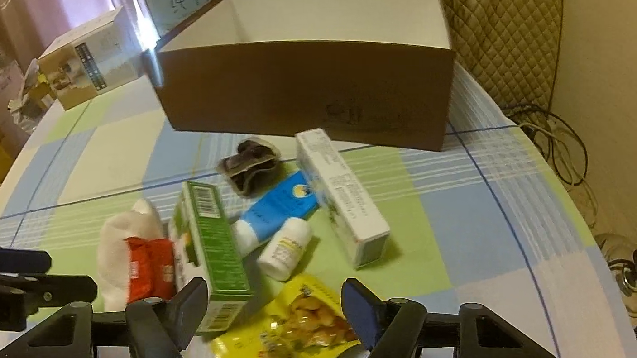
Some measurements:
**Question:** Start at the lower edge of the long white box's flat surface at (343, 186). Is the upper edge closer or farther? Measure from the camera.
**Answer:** farther

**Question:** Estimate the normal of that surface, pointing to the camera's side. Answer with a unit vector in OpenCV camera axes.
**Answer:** x=0.00, y=-0.68, z=-0.73

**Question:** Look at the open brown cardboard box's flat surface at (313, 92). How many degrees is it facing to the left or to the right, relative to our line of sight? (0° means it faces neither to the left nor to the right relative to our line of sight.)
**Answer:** left by 17 degrees

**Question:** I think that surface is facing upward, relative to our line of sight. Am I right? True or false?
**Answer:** false

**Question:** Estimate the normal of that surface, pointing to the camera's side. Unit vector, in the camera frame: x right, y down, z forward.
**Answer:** x=-0.25, y=0.73, z=-0.63

